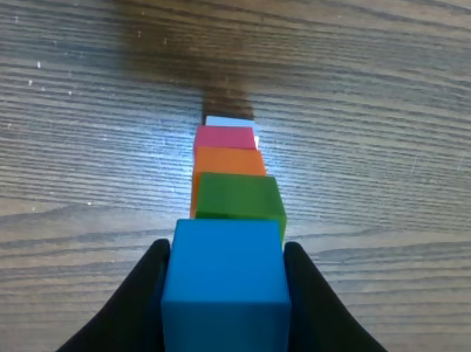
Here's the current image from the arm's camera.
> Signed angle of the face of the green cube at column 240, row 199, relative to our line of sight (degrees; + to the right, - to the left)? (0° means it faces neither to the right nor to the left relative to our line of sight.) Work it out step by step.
Normal (right, down, forward): x=0.04, y=-0.86, z=-0.51
Result: 5
